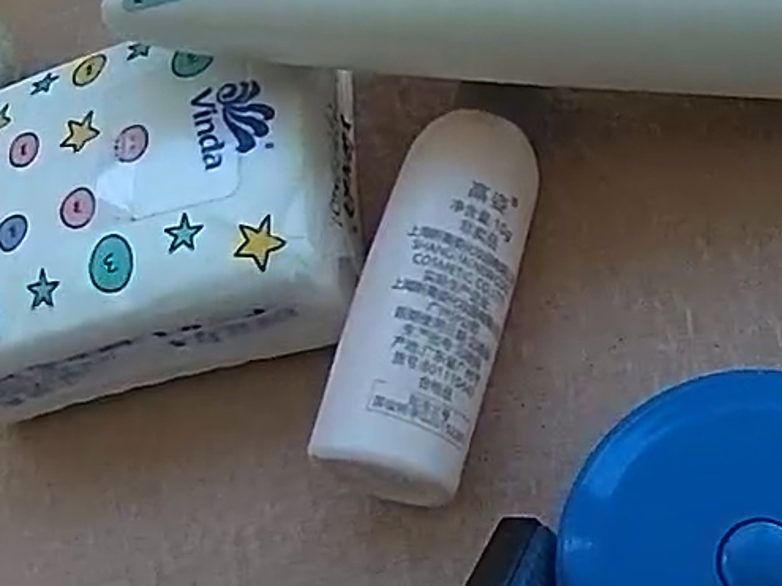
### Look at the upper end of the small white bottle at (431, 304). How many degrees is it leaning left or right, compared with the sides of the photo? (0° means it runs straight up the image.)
16° right

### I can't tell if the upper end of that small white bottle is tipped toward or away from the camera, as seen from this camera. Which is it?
away

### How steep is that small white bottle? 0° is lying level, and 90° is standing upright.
3°

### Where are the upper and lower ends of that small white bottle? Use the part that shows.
(490, 112) and (381, 498)

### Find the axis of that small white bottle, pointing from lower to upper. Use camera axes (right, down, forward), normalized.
(0.28, -0.88, 0.38)

